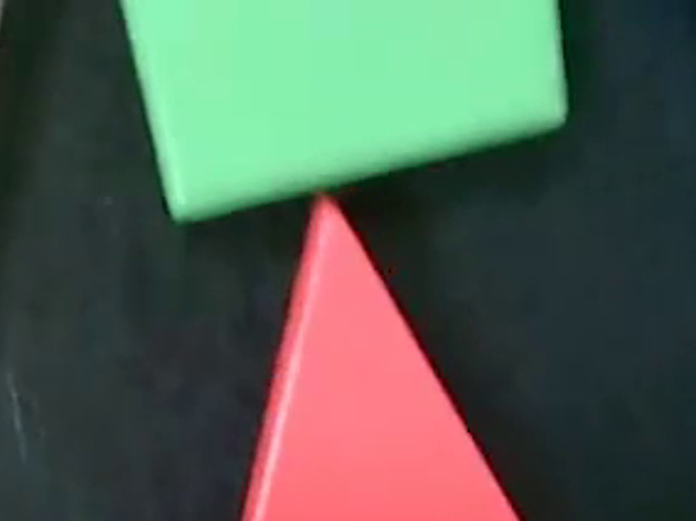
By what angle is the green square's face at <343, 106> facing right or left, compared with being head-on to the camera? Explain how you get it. Normal (right, down, forward): x=0.11, y=0.08, z=-0.99
Result: Right by 6°.
